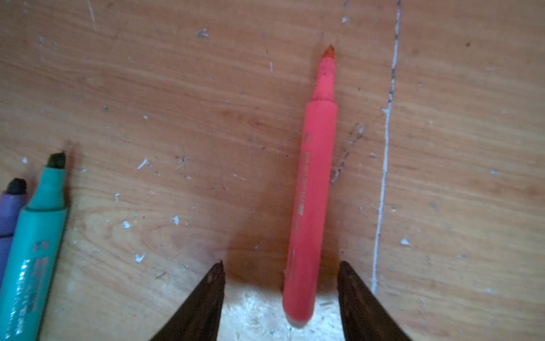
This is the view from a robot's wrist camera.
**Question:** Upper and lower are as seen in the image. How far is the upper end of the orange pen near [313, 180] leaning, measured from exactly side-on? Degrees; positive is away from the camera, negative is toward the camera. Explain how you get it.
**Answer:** Ends: upper [329, 45]; lower [296, 326]
Axis, lower to upper (right, down, forward): [0.13, -0.99, -0.02]
Result: -4

